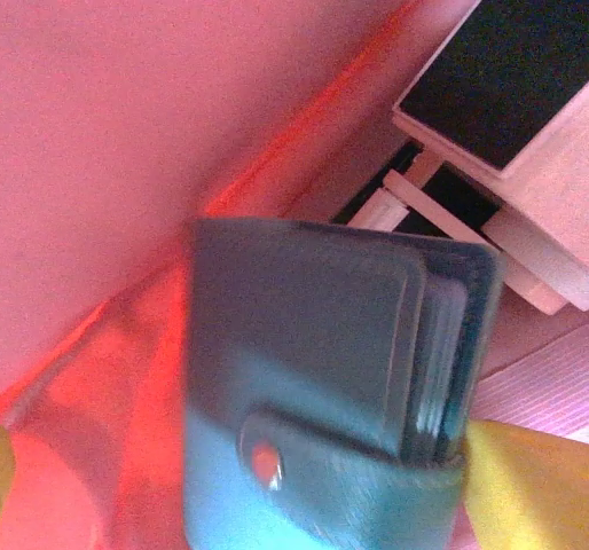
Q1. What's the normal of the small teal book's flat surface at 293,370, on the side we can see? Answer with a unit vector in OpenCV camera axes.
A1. x=-0.57, y=0.02, z=-0.82

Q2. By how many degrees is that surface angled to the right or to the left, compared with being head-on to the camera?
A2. 36 degrees to the left

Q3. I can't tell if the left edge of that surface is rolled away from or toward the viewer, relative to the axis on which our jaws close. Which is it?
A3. away from the viewer

